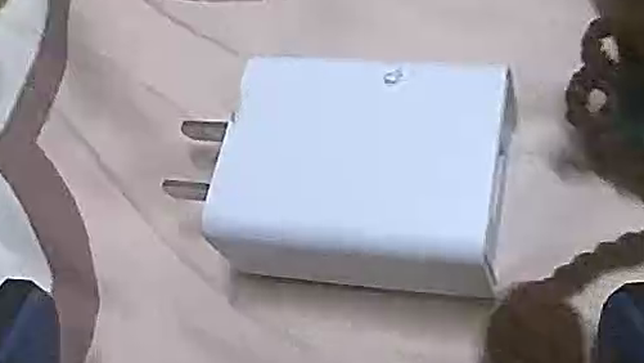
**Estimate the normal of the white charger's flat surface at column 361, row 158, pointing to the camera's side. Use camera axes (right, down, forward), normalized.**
x=-0.31, y=-0.38, z=-0.87

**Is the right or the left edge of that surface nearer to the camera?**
Right

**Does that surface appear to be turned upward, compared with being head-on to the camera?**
Yes

